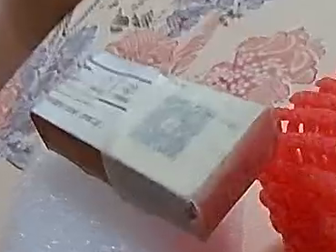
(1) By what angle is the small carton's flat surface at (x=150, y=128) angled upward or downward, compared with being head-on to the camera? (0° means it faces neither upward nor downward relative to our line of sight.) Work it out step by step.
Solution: Normal (right, down, forward): (-0.35, -0.65, -0.67)
Result: 44° up
